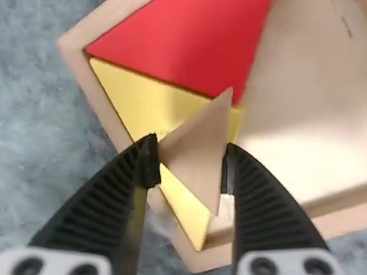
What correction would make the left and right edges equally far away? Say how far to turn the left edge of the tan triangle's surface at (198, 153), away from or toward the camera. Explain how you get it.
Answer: Normal (right, down, forward): [-0.40, 0.23, -0.89]
Result: Turn it 22 deg toward the camera.
